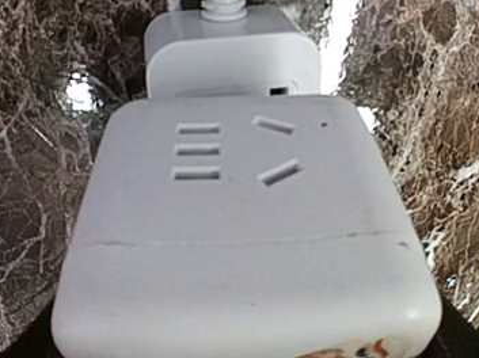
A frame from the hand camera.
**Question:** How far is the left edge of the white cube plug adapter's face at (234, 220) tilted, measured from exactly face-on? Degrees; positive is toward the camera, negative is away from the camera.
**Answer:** -2

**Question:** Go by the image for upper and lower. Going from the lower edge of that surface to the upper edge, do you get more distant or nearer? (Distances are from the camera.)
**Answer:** More distant

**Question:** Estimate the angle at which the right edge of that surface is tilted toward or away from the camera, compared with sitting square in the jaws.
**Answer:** Away from the camera by 1 deg

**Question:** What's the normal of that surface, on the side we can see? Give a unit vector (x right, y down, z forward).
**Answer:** [-0.01, -0.74, -0.67]

